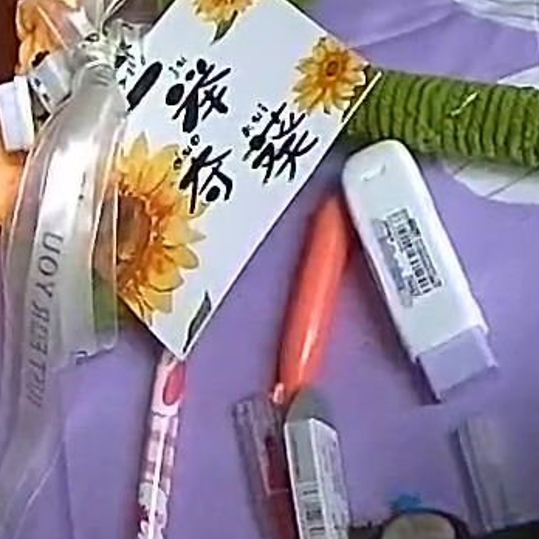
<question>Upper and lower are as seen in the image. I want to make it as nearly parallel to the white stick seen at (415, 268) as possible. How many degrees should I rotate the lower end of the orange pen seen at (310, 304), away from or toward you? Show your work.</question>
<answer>Ends: lower (285, 413); upper (341, 196)
Axis, upper to lower (right, down, forward): (-0.32, 0.93, -0.19)
Other ends: lower (467, 388); upper (370, 146)
Other axis, upper to lower: (0.26, 0.86, -0.44)
Result: Turn it toward me by 14°.</answer>
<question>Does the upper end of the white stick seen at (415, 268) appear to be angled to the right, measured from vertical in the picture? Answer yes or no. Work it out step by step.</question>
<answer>Ends: upper (370, 146); lower (467, 388)
Result: No.</answer>
